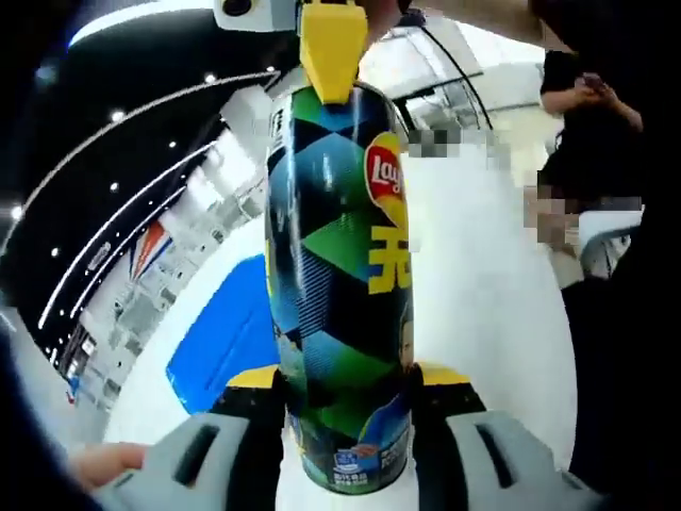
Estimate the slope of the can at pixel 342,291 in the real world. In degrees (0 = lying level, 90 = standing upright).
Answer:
47 deg
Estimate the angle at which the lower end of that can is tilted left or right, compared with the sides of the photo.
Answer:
right by 4 deg
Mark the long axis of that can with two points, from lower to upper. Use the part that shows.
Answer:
360,493 and 329,84
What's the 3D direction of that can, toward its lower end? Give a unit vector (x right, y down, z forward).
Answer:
x=0.07, y=1.00, z=-0.03
